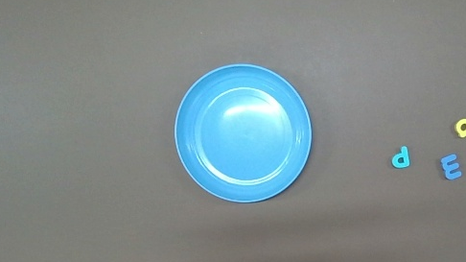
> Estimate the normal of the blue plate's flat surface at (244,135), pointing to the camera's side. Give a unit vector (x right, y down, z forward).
x=-0.17, y=-0.01, z=-0.98
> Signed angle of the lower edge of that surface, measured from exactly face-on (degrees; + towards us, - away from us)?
0
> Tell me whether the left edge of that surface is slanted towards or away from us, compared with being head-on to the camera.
Away.
